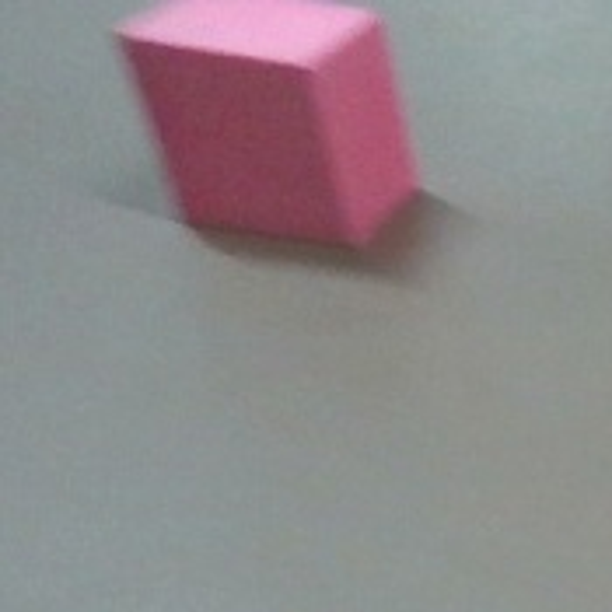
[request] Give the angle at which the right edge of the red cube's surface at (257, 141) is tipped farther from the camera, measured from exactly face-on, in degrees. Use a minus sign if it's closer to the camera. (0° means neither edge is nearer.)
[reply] -29
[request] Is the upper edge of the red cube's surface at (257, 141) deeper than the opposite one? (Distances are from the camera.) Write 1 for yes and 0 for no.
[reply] 0
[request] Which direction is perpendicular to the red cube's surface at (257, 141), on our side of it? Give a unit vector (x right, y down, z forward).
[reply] (-0.44, 0.42, -0.79)
